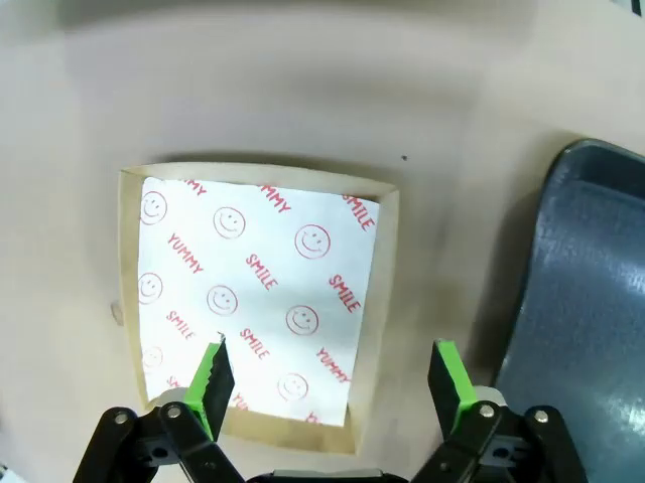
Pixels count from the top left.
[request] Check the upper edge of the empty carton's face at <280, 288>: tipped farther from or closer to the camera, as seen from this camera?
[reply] closer
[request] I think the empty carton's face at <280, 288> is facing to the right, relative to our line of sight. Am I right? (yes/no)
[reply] no
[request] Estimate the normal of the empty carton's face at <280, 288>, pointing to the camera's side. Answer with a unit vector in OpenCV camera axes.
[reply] x=-0.11, y=0.21, z=-0.97
